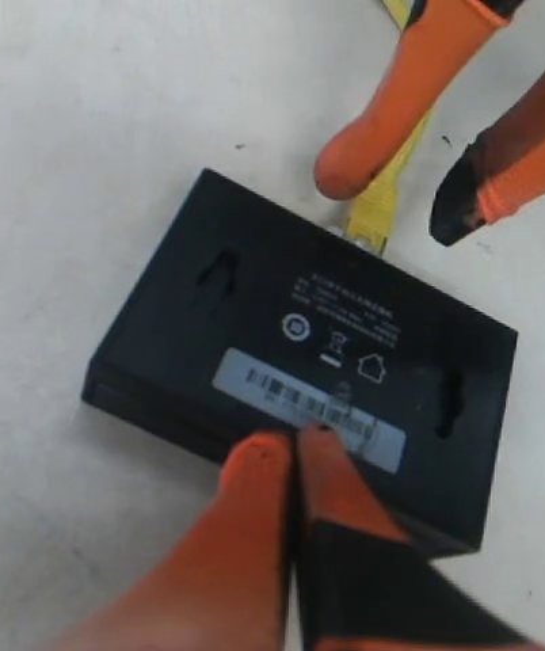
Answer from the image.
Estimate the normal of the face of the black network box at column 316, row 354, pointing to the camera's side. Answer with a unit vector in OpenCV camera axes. (0.30, -0.40, -0.87)
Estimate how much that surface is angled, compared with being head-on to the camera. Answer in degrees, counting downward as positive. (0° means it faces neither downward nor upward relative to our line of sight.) -23
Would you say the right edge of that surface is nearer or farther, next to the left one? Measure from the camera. Farther
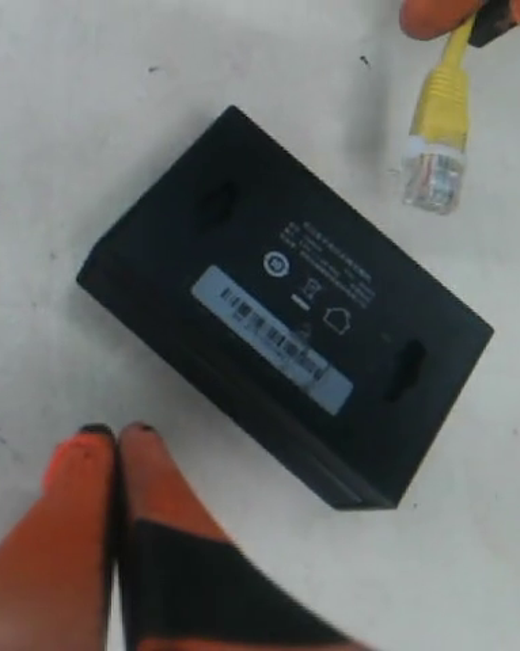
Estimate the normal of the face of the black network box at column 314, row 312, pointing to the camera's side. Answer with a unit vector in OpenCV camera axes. (0.43, -0.26, -0.87)
